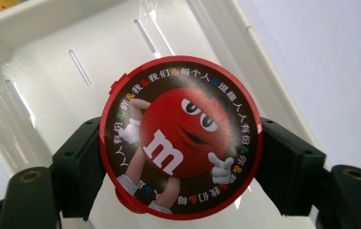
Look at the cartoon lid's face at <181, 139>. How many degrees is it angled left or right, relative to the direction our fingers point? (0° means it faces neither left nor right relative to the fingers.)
0°.
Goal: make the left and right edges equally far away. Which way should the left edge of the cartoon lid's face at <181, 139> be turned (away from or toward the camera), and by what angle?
Turn it away from the camera by 7°.
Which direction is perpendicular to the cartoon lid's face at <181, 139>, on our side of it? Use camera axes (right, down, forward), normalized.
[0.11, -0.03, -0.99]
